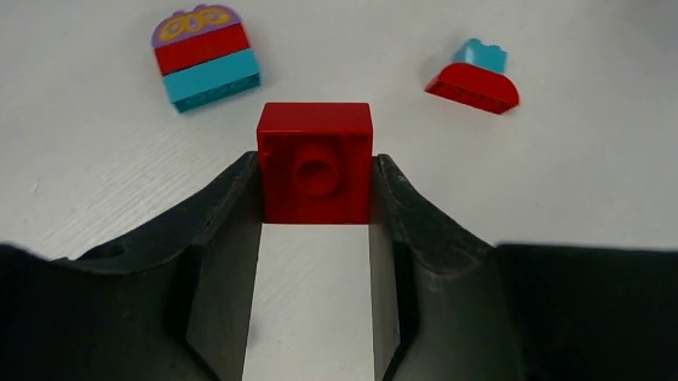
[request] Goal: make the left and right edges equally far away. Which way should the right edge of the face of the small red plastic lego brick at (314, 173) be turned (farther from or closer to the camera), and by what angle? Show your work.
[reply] Normal (right, down, forward): [-0.01, 0.58, -0.81]
Result: turn it farther from the camera by 4°
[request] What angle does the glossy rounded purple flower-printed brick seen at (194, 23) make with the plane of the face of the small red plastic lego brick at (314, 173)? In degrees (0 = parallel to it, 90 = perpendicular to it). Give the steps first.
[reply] Ends: right (237, 9); left (149, 37)
Axis, left to right (right, down, forward): [0.91, -0.39, 0.17]
Other normal: [-0.01, 0.58, -0.81]
Result: 22°
